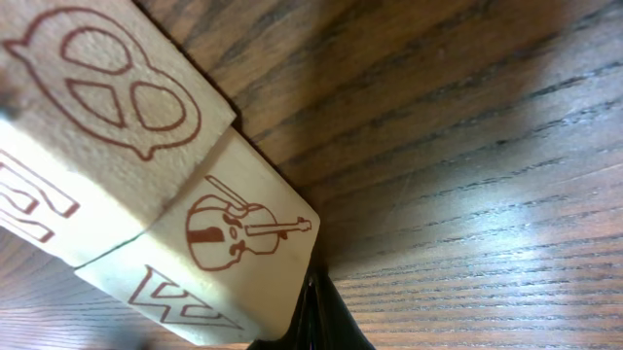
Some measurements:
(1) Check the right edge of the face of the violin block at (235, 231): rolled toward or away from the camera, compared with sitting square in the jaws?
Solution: away
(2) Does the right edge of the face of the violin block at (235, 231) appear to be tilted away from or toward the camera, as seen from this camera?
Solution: away
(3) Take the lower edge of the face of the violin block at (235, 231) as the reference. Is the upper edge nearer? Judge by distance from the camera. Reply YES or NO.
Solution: NO
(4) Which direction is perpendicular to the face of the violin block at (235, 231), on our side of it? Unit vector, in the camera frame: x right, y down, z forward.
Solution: (0.73, -0.32, -0.61)
